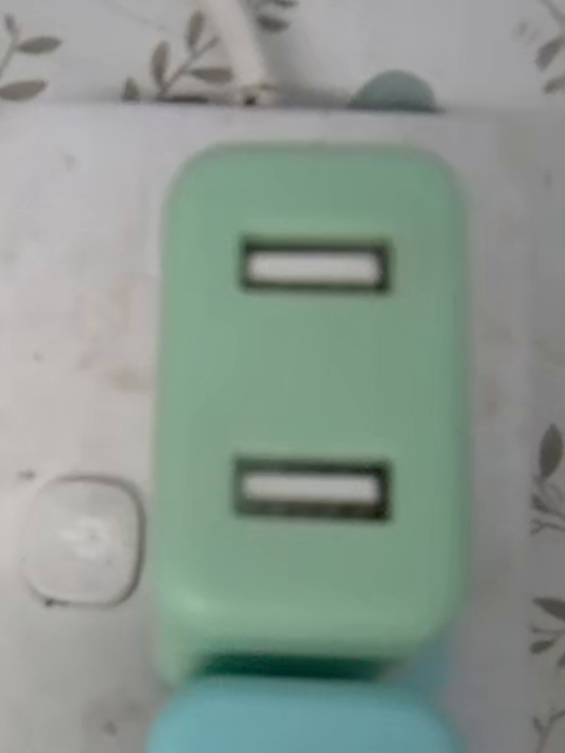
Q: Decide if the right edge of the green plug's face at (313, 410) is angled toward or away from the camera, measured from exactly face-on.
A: Away.
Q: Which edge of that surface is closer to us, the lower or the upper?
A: Lower.
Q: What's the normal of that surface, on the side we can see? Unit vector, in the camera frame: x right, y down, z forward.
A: x=0.11, y=-0.42, z=-0.90
